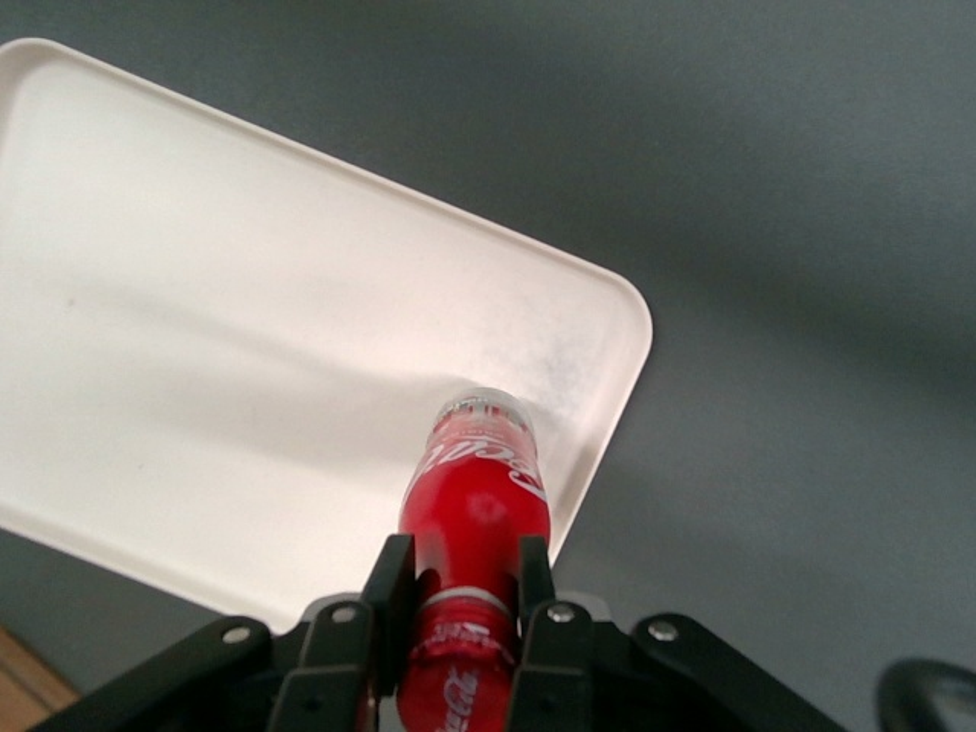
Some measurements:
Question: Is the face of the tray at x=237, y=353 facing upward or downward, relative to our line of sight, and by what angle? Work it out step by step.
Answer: Normal (right, down, forward): (-0.02, 0.14, -0.99)
Result: 8° down

